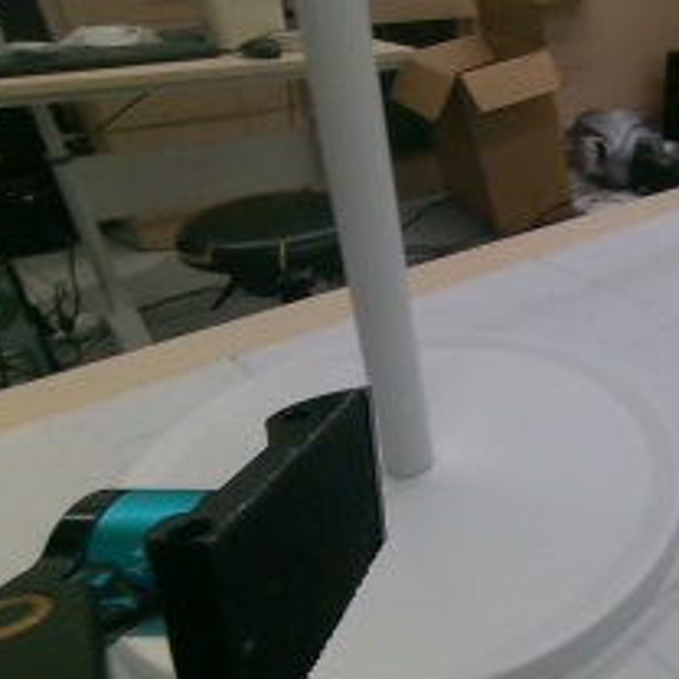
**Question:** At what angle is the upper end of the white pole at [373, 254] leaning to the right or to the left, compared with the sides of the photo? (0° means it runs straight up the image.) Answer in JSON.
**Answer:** {"direction": "left", "degrees": 9}

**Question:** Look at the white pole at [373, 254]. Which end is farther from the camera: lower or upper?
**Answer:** lower

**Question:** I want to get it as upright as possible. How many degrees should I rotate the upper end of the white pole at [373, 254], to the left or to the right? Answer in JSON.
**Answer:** {"turn": "left", "degrees": 1}

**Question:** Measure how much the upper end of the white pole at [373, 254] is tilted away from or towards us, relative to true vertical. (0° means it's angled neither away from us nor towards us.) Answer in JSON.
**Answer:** {"direction": "away", "degrees": 2}

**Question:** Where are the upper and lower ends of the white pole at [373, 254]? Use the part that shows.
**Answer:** [332, 0] and [410, 476]

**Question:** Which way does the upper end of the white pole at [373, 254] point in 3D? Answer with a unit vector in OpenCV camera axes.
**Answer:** x=-0.16, y=-0.90, z=-0.41

